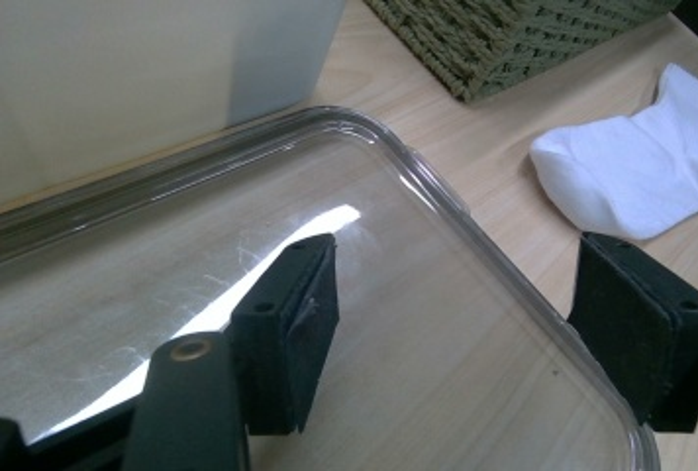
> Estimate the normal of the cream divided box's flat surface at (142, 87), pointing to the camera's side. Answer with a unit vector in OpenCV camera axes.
x=0.61, y=0.77, z=-0.18
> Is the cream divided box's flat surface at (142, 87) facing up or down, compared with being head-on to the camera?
Down
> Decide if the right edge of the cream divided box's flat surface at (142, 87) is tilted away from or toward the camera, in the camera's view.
Away
